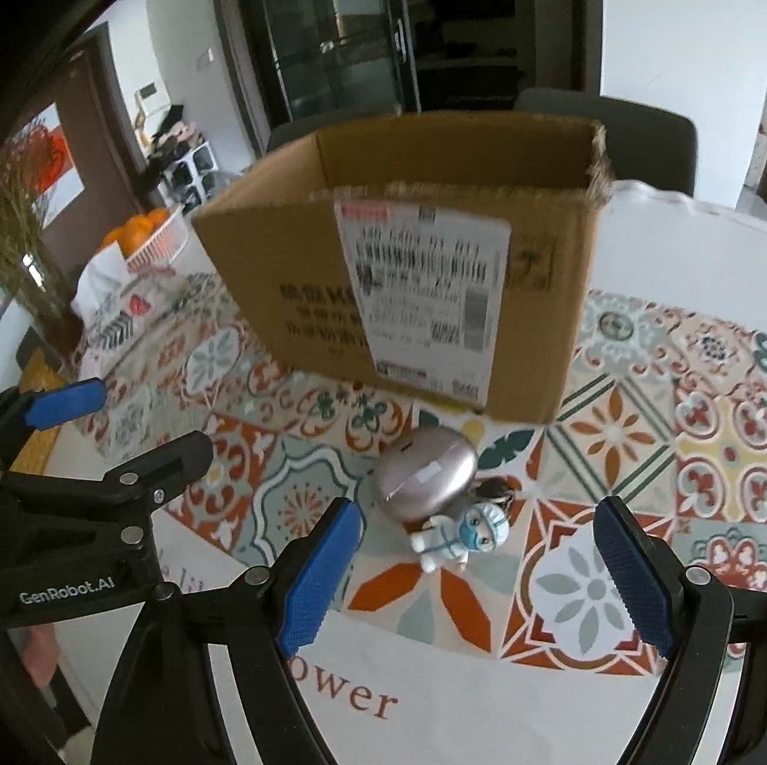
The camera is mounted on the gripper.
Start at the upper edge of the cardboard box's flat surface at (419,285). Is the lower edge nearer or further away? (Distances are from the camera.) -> further away
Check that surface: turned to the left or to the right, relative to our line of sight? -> to the left
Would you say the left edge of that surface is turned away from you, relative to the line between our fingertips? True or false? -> true
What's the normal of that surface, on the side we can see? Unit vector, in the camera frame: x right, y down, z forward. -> (-0.42, 0.79, -0.45)
